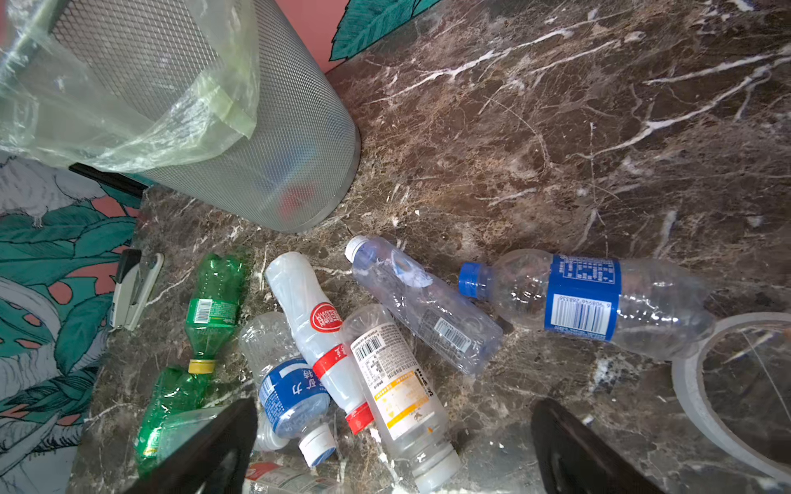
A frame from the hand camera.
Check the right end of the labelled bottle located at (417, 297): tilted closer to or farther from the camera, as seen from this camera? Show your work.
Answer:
Ends: right (492, 357); left (349, 242)
Axis, left to right (right, down, forward): (0.69, 0.46, -0.56)
Result: closer
